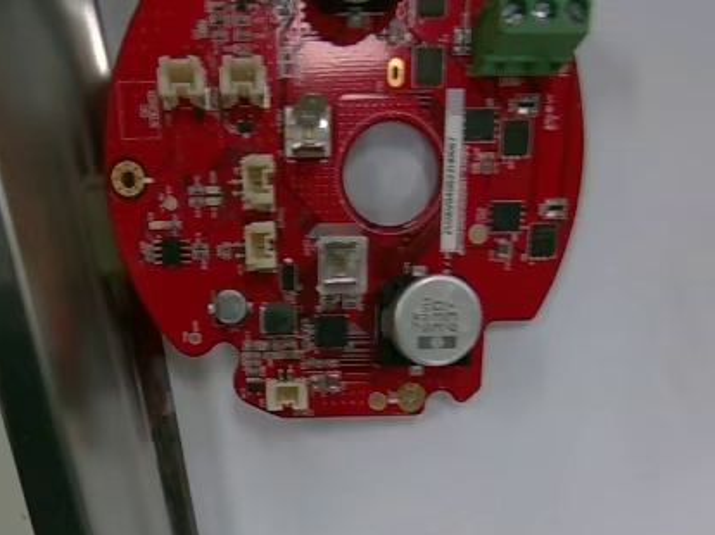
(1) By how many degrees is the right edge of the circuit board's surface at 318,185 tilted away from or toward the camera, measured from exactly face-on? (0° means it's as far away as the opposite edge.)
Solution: 5 deg away
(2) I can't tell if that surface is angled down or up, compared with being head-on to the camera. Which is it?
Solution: up
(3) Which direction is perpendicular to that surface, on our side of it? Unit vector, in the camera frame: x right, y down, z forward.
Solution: (0.13, -0.07, -0.99)
